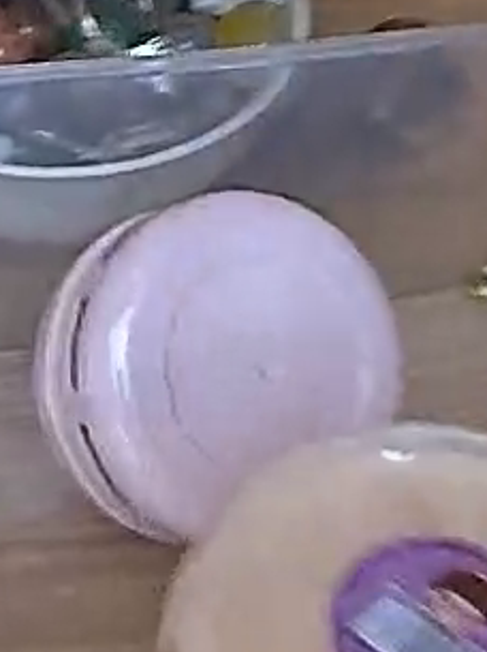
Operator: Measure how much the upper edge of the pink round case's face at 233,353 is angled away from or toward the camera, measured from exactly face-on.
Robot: Away from the camera by 15°
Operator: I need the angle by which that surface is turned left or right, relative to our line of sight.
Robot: Right by 35°
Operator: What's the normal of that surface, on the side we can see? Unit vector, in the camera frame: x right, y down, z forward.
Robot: (0.57, -0.23, -0.79)
